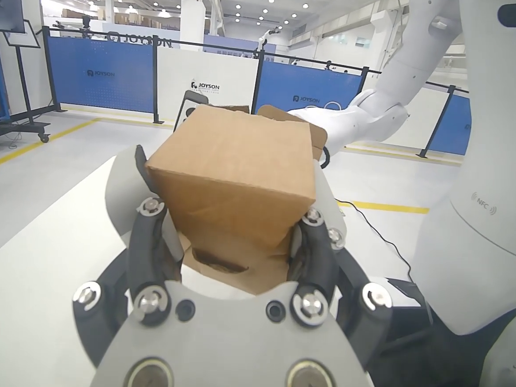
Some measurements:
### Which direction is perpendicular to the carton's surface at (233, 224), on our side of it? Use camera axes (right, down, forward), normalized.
[-0.12, 0.67, -0.73]

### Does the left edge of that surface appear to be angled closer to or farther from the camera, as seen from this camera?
Farther

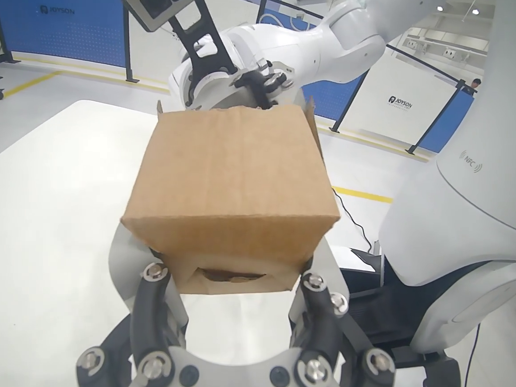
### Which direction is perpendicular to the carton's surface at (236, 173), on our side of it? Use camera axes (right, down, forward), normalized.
[0.05, -0.68, -0.74]

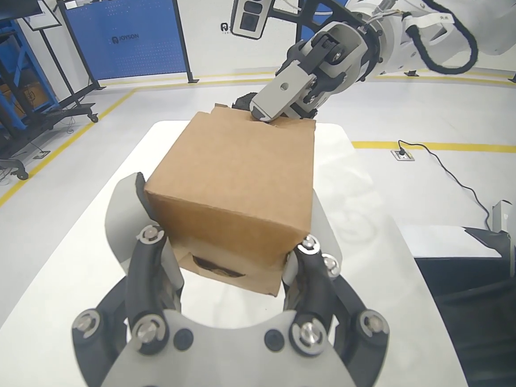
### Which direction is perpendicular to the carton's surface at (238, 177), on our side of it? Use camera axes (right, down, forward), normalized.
[0.15, -0.66, -0.73]

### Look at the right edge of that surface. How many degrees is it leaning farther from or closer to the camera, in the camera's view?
Farther by 7°

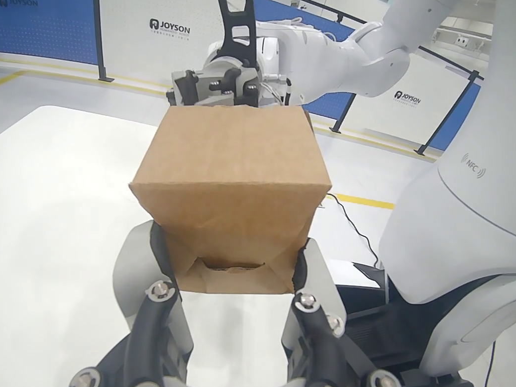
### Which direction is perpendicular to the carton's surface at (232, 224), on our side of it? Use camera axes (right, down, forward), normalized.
[0.03, 0.64, -0.77]

